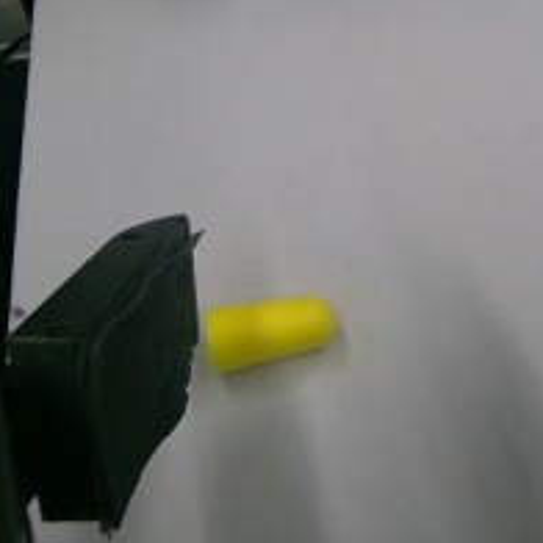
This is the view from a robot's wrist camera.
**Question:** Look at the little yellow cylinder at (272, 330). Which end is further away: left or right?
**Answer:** Right.

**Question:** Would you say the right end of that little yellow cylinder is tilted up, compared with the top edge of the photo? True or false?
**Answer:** True.

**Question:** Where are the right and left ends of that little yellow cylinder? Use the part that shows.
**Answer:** (334, 319) and (207, 341)

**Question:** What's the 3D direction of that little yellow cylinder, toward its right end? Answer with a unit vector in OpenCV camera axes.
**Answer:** (0.98, -0.13, 0.16)

